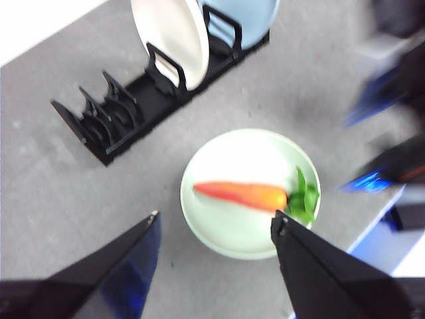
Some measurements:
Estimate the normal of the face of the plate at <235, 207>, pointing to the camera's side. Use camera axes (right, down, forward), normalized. (-0.12, -0.51, -0.85)
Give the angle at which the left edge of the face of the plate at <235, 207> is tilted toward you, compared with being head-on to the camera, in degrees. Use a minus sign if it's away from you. -4
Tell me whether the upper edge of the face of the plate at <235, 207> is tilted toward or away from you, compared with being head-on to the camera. away
